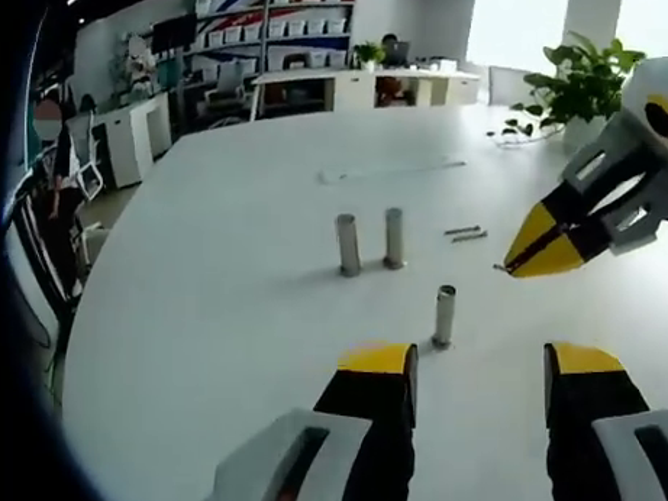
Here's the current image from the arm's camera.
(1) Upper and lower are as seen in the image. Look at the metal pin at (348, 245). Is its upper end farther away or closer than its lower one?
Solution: Closer
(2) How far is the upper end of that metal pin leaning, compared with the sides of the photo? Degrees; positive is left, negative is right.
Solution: 7
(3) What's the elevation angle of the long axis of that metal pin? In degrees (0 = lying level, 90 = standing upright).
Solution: 88°
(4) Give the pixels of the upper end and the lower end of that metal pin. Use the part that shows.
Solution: (344, 214) and (352, 276)
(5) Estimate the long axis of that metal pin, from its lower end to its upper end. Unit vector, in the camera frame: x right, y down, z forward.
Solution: [-0.13, -0.82, -0.56]
